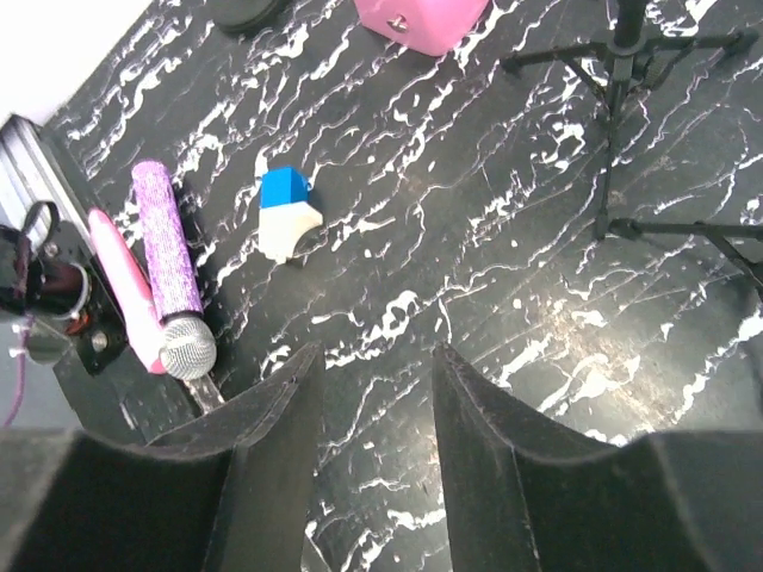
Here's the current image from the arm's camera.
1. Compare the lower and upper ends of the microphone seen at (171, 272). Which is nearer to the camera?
Lower
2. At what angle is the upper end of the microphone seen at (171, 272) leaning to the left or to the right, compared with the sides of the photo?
Left by 13°
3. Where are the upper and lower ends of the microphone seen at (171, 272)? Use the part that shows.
(146, 161) and (195, 378)
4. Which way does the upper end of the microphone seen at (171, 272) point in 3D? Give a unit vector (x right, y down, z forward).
x=-0.36, y=-0.86, z=0.37
